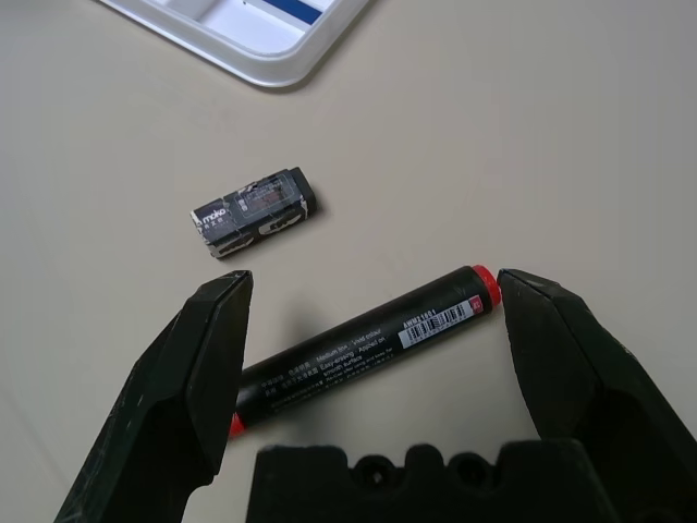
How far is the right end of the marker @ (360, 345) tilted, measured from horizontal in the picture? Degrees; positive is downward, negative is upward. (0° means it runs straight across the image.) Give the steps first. Ends: right (495, 278); left (221, 412)
Result: -26
